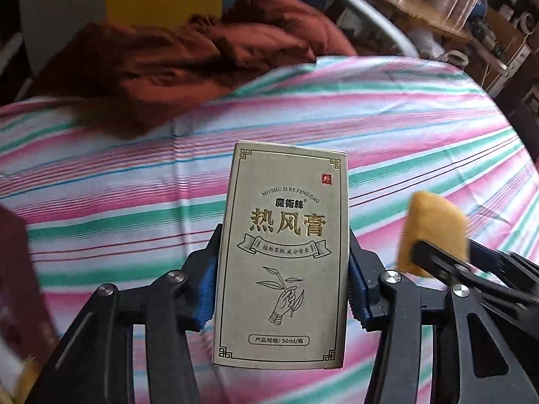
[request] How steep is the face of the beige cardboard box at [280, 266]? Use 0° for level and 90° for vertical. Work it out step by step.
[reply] Normal (right, down, forward): [0.06, -0.30, -0.95]
Up: [0.15, -0.39, -0.91]
Result: 8°
